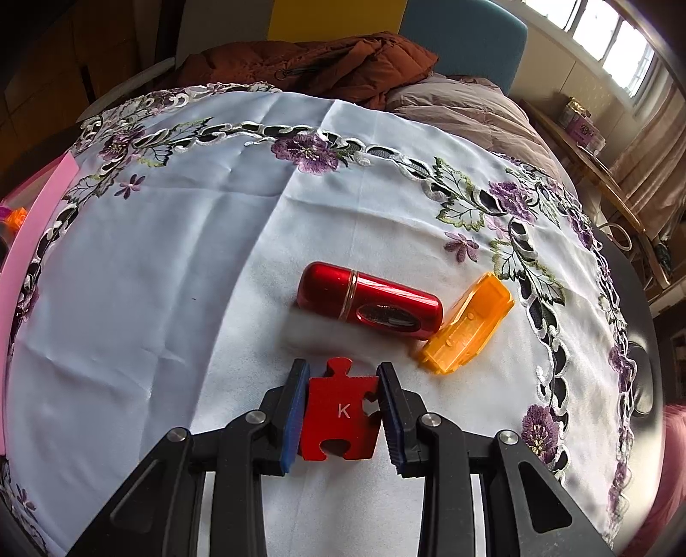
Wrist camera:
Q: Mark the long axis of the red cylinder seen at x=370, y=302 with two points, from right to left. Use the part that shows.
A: x=441, y=323 and x=299, y=281
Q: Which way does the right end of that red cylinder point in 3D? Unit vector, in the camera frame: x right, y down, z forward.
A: x=0.96, y=0.28, z=0.05
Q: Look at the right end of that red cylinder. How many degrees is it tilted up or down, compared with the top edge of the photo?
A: down by 16°
